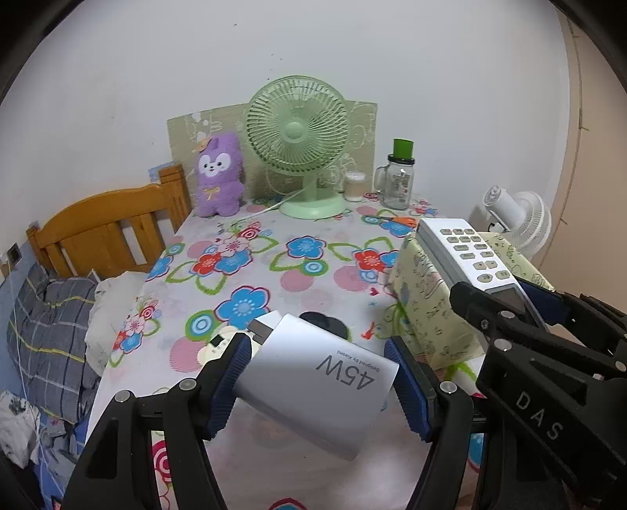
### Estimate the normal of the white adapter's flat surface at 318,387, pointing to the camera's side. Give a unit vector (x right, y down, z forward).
[0.01, -0.71, -0.70]

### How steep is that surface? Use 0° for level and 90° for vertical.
11°

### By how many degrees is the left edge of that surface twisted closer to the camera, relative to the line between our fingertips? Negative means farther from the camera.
0

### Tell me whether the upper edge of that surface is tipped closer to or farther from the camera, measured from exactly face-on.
Farther

